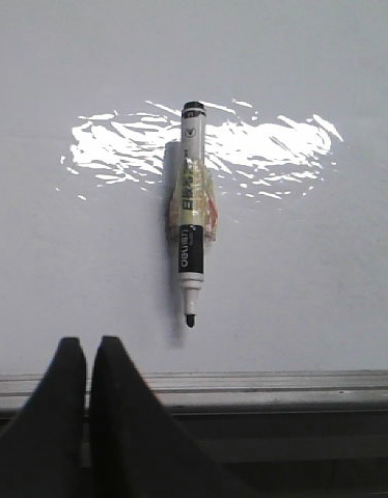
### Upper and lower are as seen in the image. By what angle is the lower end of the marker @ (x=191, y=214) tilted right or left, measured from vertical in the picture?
left by 1°

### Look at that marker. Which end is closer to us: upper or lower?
the lower end

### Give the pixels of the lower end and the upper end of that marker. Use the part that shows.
(x=189, y=326) and (x=193, y=101)

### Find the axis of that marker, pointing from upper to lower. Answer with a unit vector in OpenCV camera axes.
x=-0.02, y=0.97, z=-0.26

